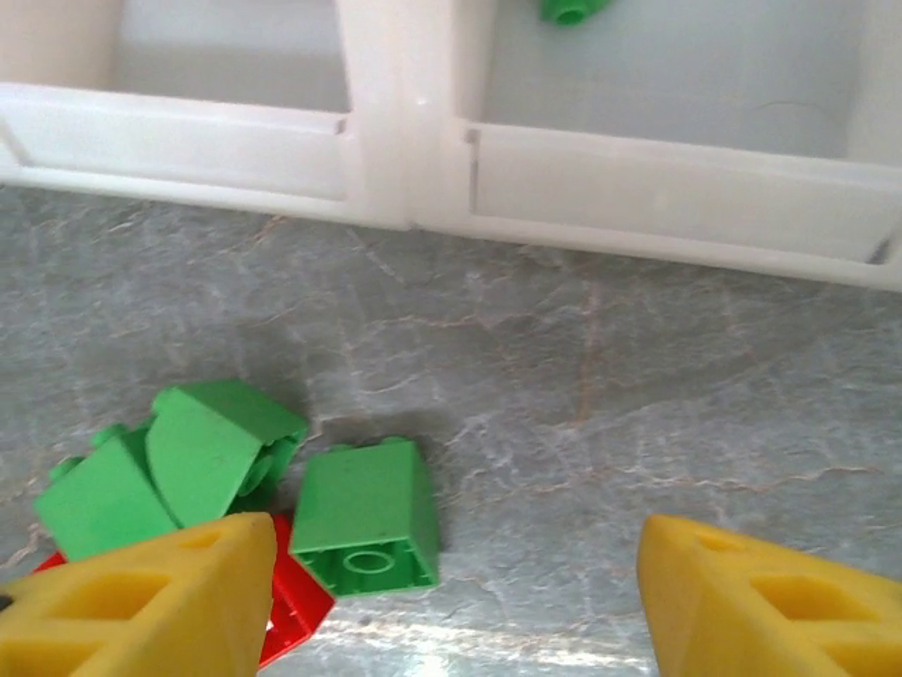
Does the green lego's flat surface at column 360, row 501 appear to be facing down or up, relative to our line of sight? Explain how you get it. Normal (right, down, forward): [-0.17, -0.69, -0.70]
Result: up
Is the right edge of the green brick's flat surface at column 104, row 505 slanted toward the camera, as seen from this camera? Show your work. Normal (right, down, forward): [-0.15, 0.00, -0.99]
Result: yes
